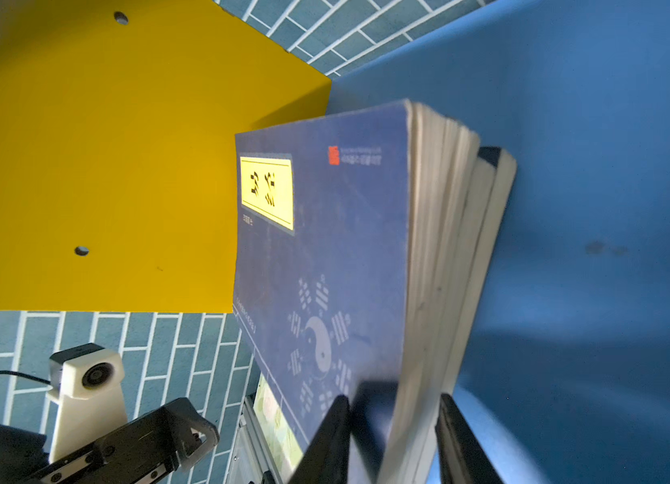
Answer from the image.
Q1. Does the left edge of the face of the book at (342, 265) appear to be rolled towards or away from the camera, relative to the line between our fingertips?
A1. Away

